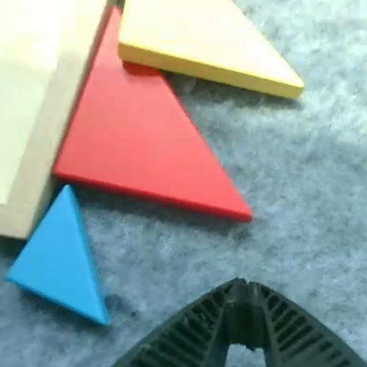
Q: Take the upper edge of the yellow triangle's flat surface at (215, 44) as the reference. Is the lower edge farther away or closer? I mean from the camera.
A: closer
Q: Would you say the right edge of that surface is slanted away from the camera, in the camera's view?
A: yes
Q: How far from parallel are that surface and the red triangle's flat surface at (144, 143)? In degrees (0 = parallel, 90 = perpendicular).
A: 16°
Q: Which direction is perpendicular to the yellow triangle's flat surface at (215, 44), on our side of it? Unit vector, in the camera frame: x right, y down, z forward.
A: x=0.12, y=-0.49, z=-0.86
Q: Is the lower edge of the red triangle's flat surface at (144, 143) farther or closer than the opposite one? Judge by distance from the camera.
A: closer
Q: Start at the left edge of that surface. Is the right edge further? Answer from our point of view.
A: no
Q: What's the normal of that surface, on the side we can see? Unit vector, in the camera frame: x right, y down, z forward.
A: x=-0.07, y=-0.30, z=-0.95
